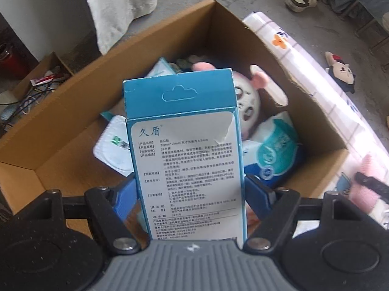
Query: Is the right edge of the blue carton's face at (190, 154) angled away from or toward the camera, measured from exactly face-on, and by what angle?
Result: Away from the camera by 3°.
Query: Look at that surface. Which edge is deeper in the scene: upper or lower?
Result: The lower edge.
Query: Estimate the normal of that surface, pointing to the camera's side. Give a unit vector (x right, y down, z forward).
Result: [0.06, 0.23, -0.97]
